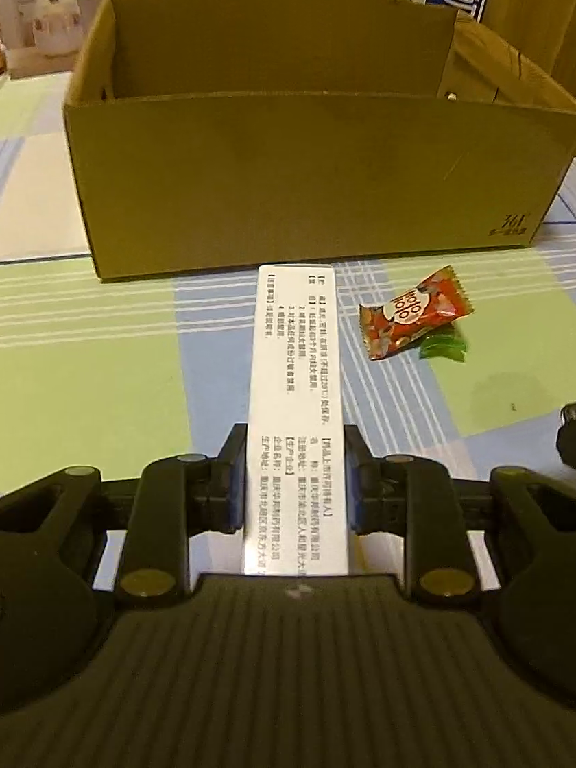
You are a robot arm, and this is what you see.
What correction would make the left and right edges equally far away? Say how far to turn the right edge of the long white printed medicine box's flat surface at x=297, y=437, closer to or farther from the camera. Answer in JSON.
{"turn": "closer", "degrees": 2}

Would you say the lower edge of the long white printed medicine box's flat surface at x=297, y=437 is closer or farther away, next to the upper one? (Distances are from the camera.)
Closer

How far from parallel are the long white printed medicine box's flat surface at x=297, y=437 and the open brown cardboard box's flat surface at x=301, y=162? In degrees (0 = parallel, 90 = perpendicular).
90°

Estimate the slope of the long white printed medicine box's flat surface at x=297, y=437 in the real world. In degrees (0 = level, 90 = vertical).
5°

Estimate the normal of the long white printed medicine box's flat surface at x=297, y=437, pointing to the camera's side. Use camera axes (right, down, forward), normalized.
x=0.01, y=-0.49, z=-0.87

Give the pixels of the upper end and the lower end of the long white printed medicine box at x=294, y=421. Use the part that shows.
x=295, y=265 and x=294, y=576

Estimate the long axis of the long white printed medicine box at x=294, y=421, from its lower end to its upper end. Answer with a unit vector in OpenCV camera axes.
x=0.01, y=-0.87, z=0.49

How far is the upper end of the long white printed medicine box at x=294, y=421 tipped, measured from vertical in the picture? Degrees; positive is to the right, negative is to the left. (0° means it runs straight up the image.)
0

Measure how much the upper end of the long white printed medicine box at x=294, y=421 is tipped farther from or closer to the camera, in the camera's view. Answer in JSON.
{"direction": "farther", "degrees": 28}

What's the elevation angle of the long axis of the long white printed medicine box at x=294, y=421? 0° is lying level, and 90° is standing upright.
2°

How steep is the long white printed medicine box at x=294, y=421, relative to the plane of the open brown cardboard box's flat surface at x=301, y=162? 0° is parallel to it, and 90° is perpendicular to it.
78°

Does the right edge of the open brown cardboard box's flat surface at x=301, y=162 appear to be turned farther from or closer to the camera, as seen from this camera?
Farther

